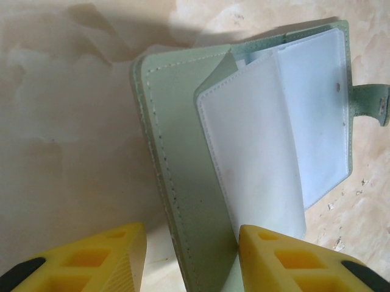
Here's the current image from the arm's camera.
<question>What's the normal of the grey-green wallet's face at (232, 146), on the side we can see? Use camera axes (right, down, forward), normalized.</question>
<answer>x=0.66, y=0.04, z=-0.75</answer>
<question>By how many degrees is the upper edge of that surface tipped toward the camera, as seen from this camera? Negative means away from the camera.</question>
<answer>3</answer>
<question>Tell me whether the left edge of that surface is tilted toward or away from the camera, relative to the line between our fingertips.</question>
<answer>toward the camera</answer>
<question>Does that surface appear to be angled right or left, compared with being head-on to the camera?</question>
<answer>right</answer>
